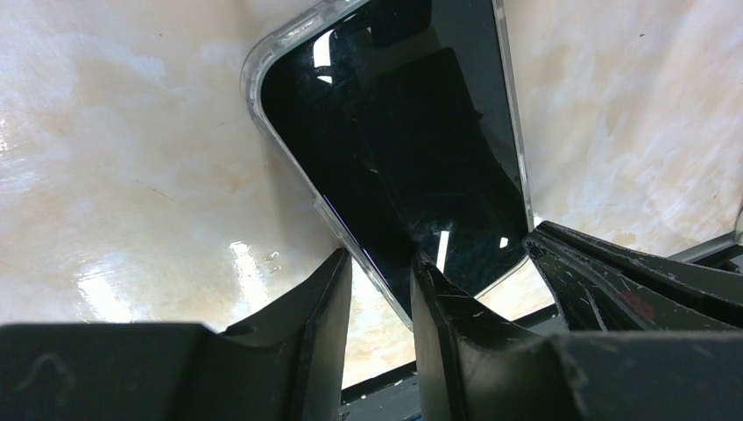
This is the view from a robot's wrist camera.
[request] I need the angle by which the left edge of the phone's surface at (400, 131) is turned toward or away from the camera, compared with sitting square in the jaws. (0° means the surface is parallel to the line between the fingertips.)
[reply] Toward the camera by 24°
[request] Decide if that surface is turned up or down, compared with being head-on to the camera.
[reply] Down
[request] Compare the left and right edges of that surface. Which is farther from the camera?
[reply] The right edge
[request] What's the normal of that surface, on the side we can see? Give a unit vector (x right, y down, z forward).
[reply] (0.40, 0.52, -0.75)
